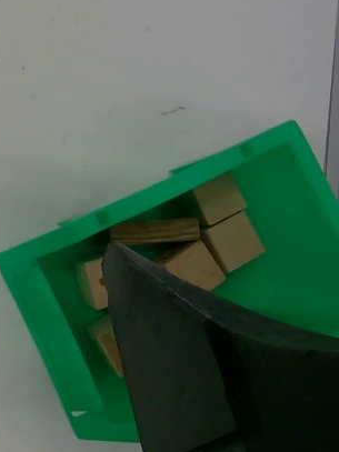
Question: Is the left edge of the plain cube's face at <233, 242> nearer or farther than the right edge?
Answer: Nearer.

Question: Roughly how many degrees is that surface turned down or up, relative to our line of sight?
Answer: Up by 2°.

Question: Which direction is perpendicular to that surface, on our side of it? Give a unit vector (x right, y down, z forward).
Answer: (0.43, -0.07, -0.90)

